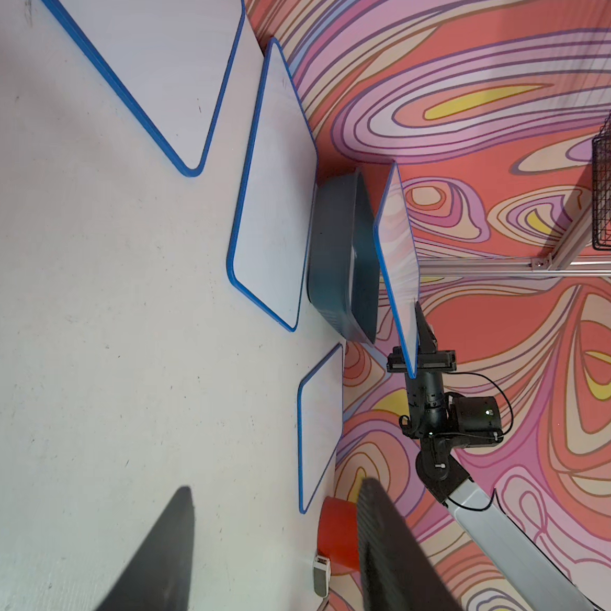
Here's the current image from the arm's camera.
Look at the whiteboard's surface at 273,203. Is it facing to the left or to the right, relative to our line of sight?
To the right
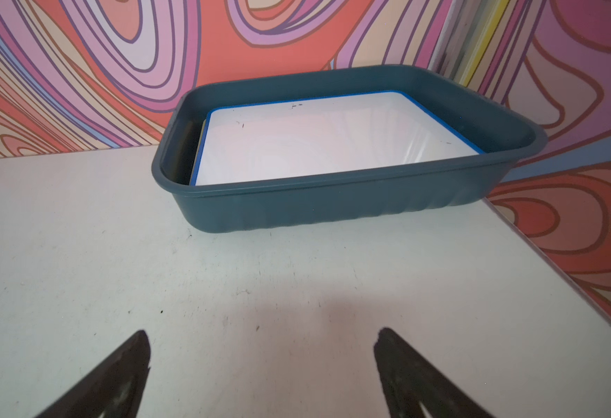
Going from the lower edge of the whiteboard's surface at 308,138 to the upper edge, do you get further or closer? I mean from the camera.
Further
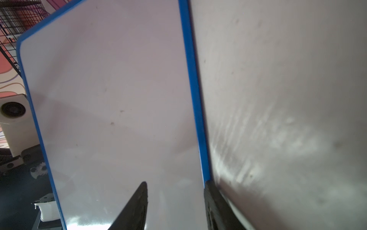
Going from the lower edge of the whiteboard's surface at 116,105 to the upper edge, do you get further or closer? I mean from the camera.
Closer
